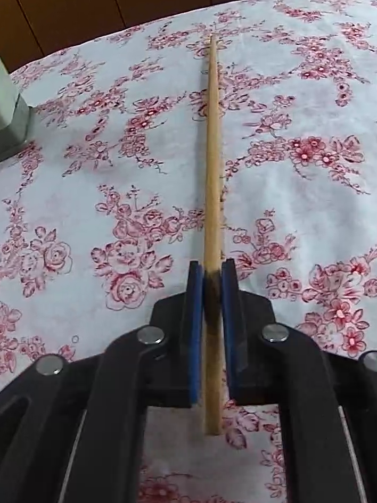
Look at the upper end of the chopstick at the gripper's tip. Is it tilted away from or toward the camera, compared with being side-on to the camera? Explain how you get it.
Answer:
Ends: upper (212, 34); lower (214, 435)
Axis, lower to upper (right, down, forward): [0.04, -0.88, 0.48]
Result: Away.
